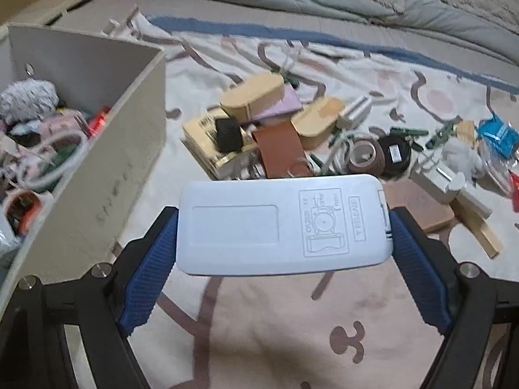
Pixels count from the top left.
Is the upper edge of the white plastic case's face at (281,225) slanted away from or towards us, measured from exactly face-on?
away

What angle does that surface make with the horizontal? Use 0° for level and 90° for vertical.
17 deg

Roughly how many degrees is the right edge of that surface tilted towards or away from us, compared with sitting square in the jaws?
0 deg

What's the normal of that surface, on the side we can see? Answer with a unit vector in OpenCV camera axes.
(-0.05, -0.35, -0.93)

